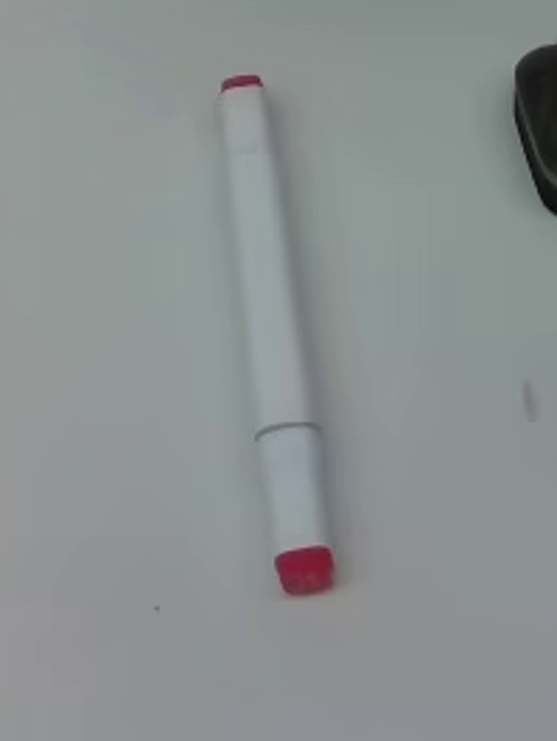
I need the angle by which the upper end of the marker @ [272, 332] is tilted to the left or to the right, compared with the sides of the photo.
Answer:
left by 7 deg
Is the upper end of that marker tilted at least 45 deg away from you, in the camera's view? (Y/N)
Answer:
N
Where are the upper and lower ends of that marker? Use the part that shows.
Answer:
[239, 76] and [306, 594]
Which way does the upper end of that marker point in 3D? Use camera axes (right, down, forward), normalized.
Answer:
[-0.11, -0.83, 0.55]
